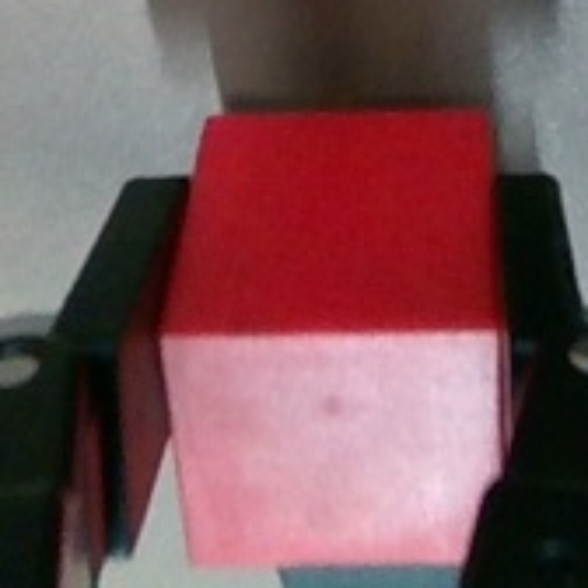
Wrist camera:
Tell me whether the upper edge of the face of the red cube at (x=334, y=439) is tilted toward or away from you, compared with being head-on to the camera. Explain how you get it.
Normal (right, down, forward): x=-0.11, y=0.67, z=-0.73
Result: toward me

